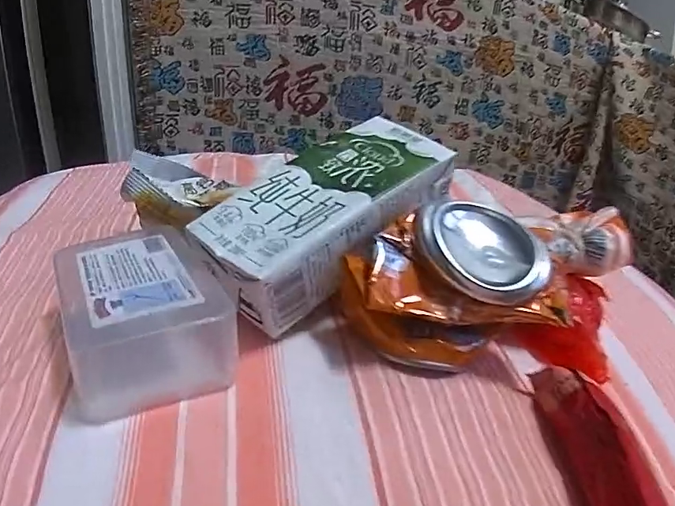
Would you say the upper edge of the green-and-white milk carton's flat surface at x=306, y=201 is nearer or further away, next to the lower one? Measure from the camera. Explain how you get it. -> Normal (right, down, forward): [-0.03, -0.69, -0.72]
Result: further away
